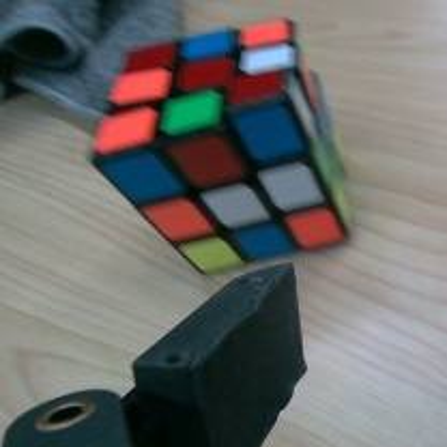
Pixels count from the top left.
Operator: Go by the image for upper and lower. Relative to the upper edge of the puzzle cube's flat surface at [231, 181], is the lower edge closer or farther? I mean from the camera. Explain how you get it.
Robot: Normal (right, down, forward): x=-0.05, y=0.71, z=-0.70
Result: farther
